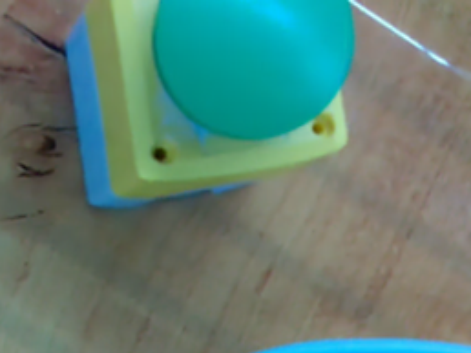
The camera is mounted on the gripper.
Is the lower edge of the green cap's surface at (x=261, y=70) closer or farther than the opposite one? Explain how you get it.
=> Normal (right, down, forward): [0.40, -0.11, -0.91]
Result: Closer
